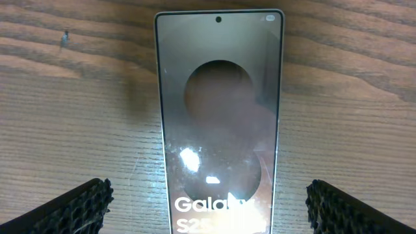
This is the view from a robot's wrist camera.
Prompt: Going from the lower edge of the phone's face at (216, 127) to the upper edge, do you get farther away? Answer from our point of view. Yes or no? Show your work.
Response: Normal (right, down, forward): (0.00, 0.23, -0.97)
Result: no

